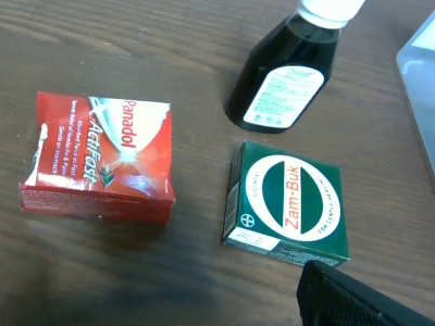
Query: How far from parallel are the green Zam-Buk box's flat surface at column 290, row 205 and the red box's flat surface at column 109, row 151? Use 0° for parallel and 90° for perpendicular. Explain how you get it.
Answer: Normal (right, down, forward): [0.29, -0.52, -0.80]
Other normal: [0.39, -0.48, -0.79]
Result: 6 degrees
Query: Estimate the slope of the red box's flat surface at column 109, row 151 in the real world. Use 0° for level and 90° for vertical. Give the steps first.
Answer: Normal (right, down, forward): [0.39, -0.48, -0.79]
Up: [0.31, -0.53, -0.79]
Result: 6 degrees
